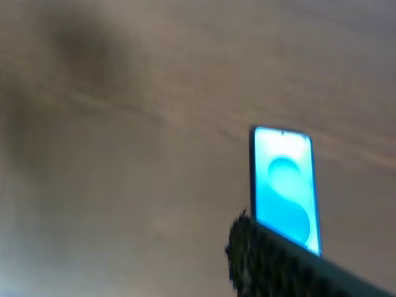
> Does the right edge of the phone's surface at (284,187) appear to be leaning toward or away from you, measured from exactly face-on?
away
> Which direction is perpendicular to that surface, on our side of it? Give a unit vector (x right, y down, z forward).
x=0.45, y=-0.17, z=-0.88
